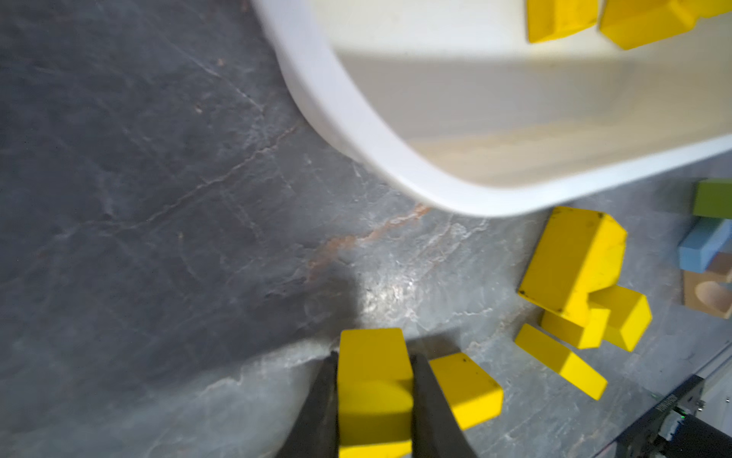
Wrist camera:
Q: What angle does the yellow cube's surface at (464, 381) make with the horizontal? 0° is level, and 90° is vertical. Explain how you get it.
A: Normal (right, down, forward): [0.03, -0.97, -0.23]
Up: [0.38, 0.21, -0.90]
Result: 89 degrees
